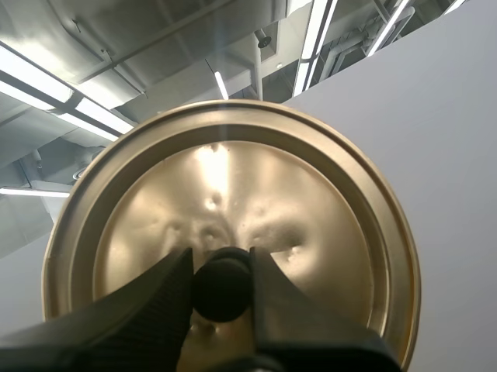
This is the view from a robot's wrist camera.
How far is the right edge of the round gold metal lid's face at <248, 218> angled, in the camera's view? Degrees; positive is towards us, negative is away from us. 3
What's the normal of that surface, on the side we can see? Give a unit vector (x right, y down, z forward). [-0.06, -0.10, -0.99]
